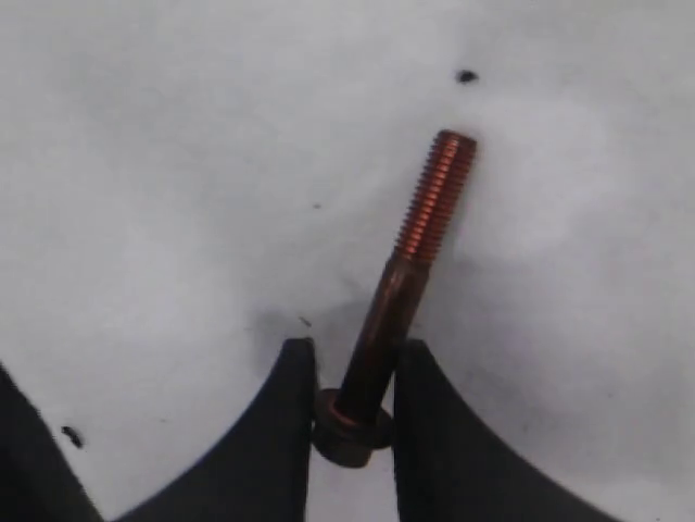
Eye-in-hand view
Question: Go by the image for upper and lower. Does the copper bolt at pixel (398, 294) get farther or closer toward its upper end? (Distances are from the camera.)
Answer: closer

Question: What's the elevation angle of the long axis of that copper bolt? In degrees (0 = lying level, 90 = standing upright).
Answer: 17°

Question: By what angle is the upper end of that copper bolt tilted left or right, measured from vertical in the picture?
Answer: 20° right

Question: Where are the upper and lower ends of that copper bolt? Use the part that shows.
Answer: (459, 134) and (336, 463)

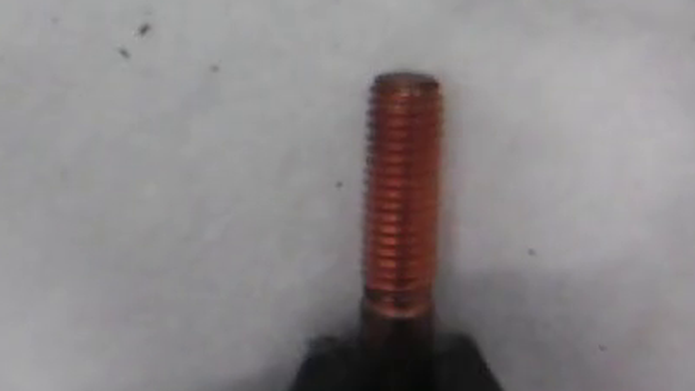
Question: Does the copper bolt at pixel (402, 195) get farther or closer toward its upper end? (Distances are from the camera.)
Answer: closer

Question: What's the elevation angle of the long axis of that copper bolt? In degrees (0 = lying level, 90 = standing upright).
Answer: 6°

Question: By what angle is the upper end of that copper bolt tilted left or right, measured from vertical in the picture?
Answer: 2° right

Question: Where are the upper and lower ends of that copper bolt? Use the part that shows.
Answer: (407, 72) and (398, 319)

